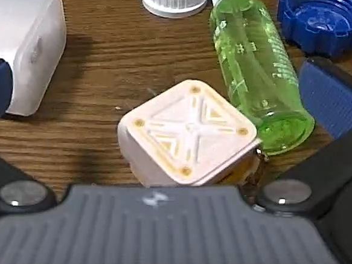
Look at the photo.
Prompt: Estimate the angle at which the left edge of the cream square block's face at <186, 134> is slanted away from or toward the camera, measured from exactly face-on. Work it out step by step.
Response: Normal (right, down, forward): [0.02, -0.60, -0.80]
Result: 2° toward the camera.

